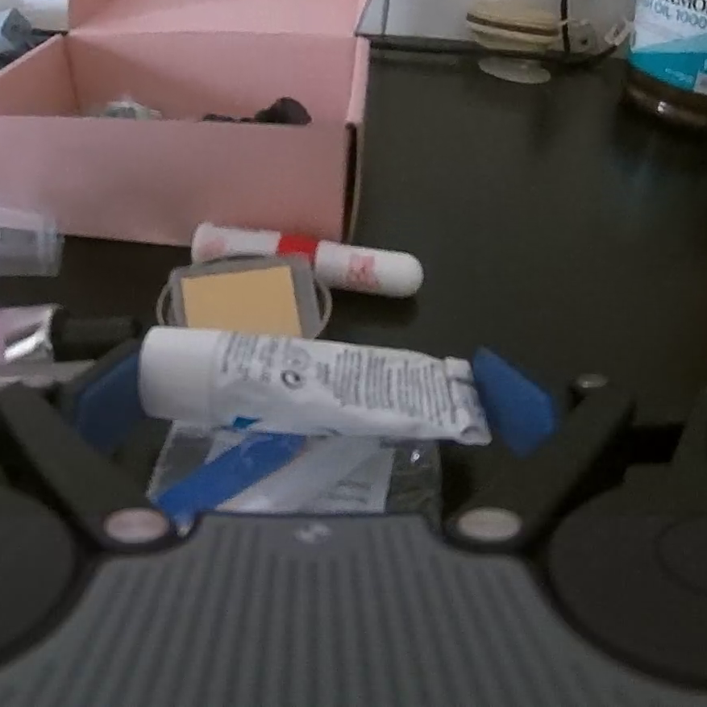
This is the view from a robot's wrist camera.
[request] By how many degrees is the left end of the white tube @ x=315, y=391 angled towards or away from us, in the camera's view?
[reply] towards by 8°
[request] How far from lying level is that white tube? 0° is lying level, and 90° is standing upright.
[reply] 9°
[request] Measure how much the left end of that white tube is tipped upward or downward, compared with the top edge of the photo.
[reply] up by 7°
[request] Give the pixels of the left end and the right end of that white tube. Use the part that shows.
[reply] x=139, y=365 and x=492, y=406
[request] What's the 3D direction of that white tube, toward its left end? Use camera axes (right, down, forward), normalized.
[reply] x=-0.98, y=-0.12, z=-0.19
